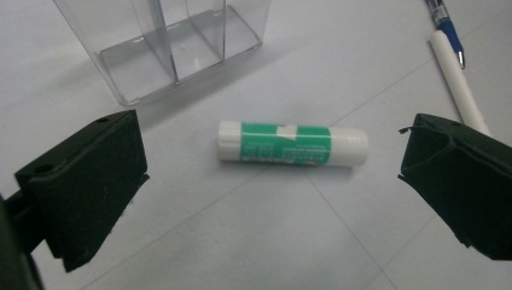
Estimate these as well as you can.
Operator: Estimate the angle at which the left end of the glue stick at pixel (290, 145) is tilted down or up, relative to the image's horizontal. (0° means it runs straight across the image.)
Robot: 3 degrees up
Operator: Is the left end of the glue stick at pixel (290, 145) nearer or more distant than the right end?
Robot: nearer
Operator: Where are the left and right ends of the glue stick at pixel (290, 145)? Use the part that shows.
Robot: (218, 141) and (367, 149)
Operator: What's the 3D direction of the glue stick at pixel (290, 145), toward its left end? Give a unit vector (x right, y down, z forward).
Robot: x=-0.99, y=-0.05, z=-0.10
